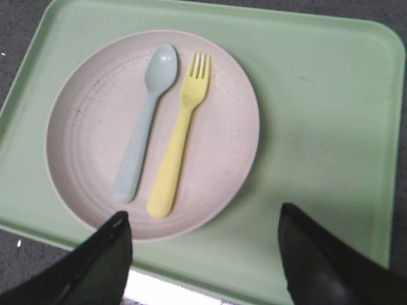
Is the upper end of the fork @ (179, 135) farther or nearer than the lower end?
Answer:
Farther
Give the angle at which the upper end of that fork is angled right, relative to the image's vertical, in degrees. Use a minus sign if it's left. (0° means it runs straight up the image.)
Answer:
17
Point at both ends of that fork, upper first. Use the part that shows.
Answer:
(205, 53) and (154, 217)
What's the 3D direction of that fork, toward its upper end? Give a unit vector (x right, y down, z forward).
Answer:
(0.26, -0.93, 0.27)
